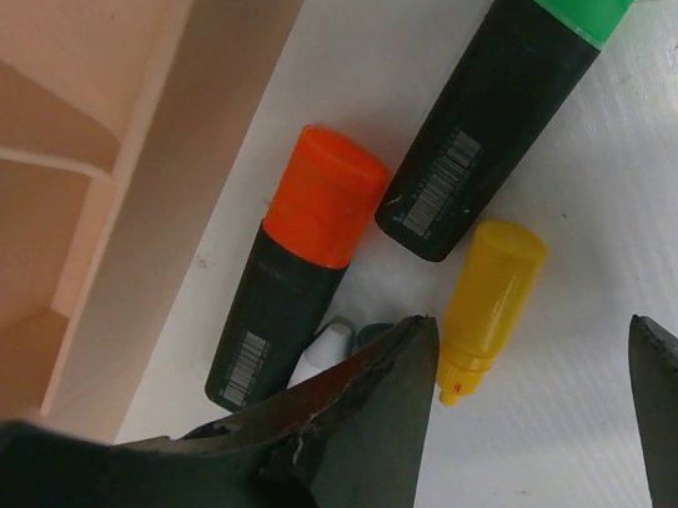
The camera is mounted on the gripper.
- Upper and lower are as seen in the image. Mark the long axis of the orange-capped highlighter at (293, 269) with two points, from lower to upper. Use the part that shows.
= (227, 409) and (354, 142)
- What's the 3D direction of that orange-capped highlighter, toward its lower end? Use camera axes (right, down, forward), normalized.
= (-0.37, 0.77, 0.51)
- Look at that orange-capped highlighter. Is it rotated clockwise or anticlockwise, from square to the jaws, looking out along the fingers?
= Clockwise
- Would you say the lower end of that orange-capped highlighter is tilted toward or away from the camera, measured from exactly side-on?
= Away from the camera
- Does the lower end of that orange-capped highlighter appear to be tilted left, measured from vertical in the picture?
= Yep
